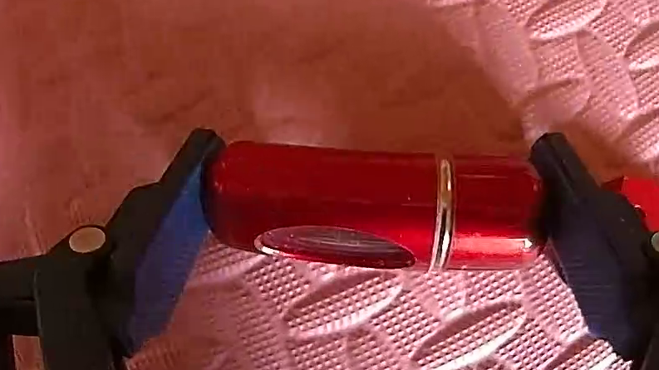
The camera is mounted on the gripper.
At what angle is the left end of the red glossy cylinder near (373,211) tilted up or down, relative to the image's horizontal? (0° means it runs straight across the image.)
Up by 6°.
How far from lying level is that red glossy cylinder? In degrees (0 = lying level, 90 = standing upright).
4°.
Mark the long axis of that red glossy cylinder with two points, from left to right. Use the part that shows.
(206,186) and (542,221)
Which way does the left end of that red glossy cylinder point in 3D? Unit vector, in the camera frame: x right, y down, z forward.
[-0.98, -0.12, 0.13]
